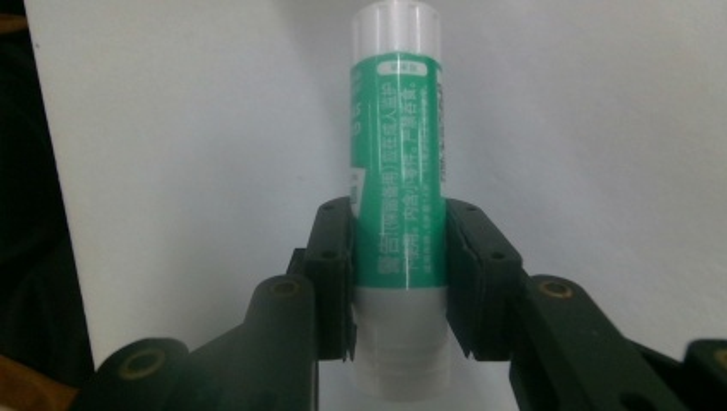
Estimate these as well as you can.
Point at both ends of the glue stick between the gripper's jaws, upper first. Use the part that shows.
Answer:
[397, 0] and [401, 400]
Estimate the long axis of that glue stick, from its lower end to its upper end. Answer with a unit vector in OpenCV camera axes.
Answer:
x=-0.01, y=-1.00, z=0.03
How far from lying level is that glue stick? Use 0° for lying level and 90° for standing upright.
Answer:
9°.
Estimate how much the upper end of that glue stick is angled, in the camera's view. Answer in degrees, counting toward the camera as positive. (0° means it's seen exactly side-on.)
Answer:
-3
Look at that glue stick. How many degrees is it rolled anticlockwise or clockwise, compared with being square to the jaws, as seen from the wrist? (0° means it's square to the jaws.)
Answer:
Anticlockwise by 1°.
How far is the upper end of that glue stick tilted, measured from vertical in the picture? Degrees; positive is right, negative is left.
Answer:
-1
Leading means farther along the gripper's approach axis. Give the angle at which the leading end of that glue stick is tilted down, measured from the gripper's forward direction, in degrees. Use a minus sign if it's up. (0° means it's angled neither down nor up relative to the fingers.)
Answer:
-71
